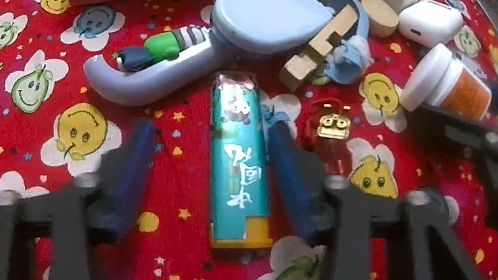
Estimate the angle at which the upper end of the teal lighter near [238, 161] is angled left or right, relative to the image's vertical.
4 degrees left
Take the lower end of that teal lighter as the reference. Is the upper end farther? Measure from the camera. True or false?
true
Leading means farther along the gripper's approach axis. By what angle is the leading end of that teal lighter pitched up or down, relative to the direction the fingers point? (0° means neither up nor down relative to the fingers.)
35 degrees up
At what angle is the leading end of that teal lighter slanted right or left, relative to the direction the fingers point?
1 degree left
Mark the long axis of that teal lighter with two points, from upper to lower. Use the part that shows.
[231, 71] and [243, 249]
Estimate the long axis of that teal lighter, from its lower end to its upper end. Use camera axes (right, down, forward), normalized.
(-0.09, -0.92, 0.37)
